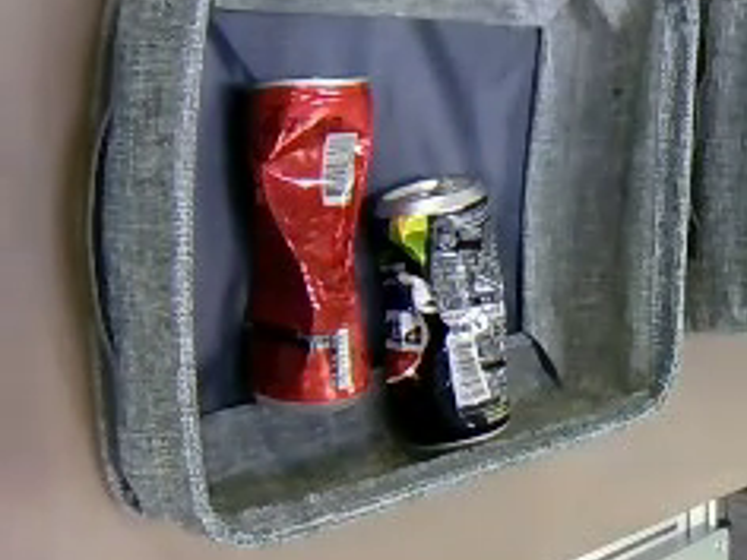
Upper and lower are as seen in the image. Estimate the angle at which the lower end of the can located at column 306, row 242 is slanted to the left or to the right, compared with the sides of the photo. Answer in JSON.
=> {"direction": "left", "degrees": 1}
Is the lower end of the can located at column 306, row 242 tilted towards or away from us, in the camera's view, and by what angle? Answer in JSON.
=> {"direction": "away", "degrees": 7}
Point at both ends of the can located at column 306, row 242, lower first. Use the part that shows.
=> column 308, row 403 and column 313, row 81
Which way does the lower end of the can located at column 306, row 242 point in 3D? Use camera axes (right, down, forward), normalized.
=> (0.00, 0.99, 0.16)
